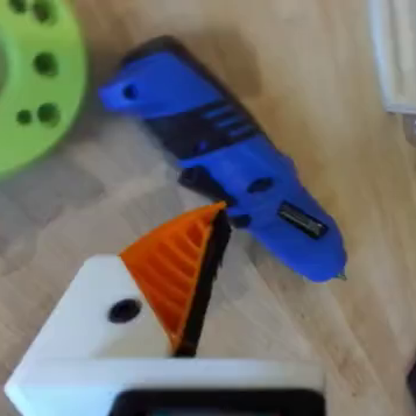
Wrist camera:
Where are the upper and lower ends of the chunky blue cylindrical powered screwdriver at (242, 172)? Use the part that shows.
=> (136, 48) and (335, 283)
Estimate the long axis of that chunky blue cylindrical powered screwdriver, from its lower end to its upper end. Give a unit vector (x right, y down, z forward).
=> [-0.61, -0.64, -0.46]
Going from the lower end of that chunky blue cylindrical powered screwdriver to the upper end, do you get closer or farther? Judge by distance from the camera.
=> closer
